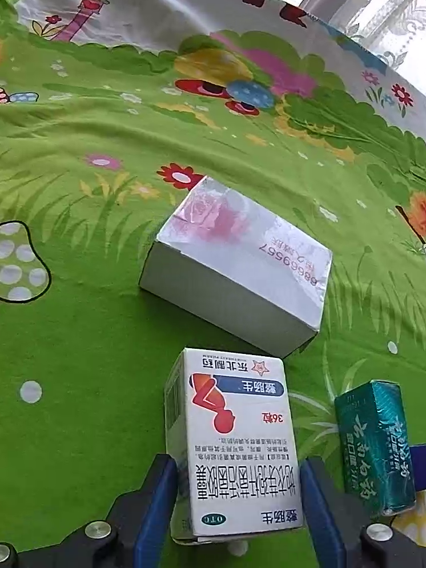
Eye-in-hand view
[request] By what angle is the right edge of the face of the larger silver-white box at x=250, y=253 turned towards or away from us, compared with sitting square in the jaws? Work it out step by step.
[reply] Normal (right, down, forward): (0.35, -0.55, -0.75)
Line between the fingertips: (1.00, 0.00, -0.05)
Result: Away by 23 deg
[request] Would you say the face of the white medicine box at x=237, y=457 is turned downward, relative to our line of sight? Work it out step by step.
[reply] Normal (right, down, forward): (0.30, -0.64, -0.71)
Result: No
